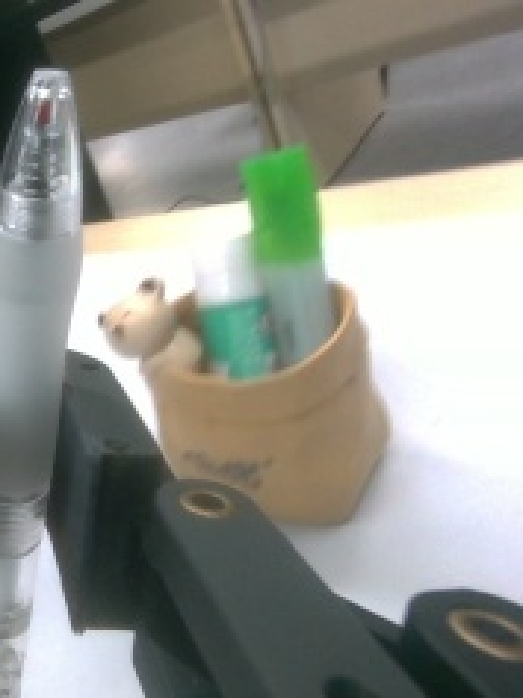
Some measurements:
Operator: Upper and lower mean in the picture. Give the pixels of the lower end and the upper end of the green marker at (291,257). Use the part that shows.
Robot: (307,362) and (275,151)
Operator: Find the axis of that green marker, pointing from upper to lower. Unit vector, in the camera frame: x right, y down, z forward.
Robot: (0.14, 0.97, 0.21)
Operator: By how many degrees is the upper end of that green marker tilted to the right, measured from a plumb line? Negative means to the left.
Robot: 8
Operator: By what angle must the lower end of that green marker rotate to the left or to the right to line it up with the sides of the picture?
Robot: turn it to the left by 9 degrees
